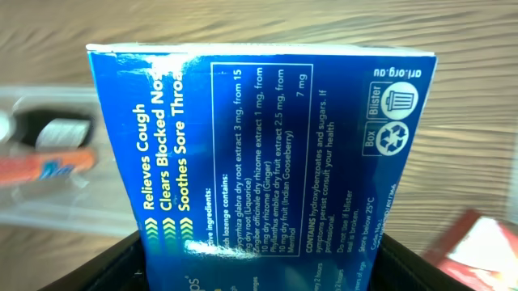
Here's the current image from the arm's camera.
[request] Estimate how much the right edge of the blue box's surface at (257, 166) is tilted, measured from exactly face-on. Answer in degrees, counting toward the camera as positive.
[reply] 0
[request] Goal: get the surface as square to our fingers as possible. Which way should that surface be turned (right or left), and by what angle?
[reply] Turn it 1° left
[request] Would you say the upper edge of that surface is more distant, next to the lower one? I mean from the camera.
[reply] No
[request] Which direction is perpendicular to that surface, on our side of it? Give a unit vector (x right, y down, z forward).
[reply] [0.01, 0.33, -0.94]
